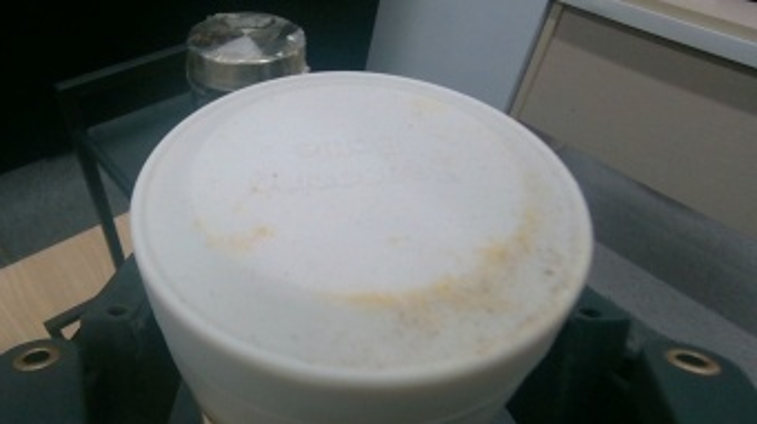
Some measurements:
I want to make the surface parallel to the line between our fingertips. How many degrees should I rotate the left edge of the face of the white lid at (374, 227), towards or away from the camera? 0°
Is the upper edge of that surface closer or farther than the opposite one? Farther
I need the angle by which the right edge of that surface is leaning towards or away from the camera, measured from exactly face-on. 11° away
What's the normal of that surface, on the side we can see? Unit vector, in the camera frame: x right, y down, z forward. x=0.14, y=-0.67, z=-0.72
